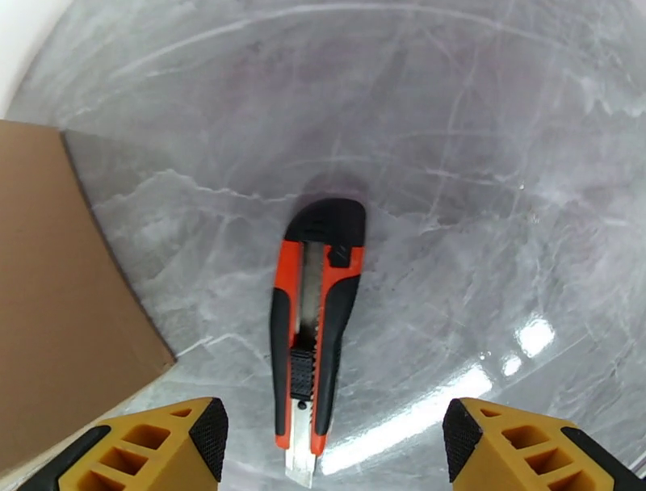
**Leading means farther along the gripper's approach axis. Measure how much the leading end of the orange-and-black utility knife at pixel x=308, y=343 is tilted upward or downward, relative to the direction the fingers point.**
Upward by 69 degrees

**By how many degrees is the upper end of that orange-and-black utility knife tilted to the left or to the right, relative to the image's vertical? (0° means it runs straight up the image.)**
To the right by 5 degrees

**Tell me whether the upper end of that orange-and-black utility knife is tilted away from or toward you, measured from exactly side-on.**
Toward me

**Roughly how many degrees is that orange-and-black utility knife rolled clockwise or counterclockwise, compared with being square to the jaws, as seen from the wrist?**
Clockwise by 7 degrees

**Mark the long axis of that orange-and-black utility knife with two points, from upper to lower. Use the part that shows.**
x=323, y=195 and x=297, y=485

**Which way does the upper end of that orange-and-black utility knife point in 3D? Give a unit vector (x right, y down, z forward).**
(0.10, -0.99, -0.11)

